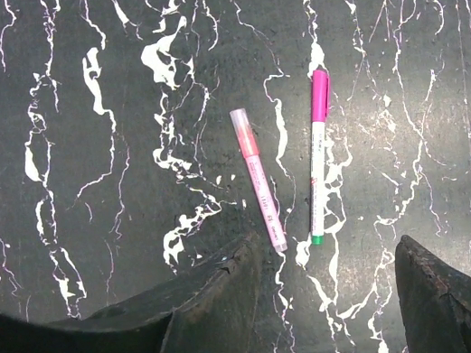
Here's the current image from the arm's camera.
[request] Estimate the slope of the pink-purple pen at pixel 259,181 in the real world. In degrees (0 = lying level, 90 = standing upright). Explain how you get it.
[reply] Ends: lower 281,252; upper 236,109
Axis, upper to lower (right, down, forward): x=0.29, y=0.96, z=-0.05
Up: x=-0.15, y=0.00, z=-0.99
Result: 0°
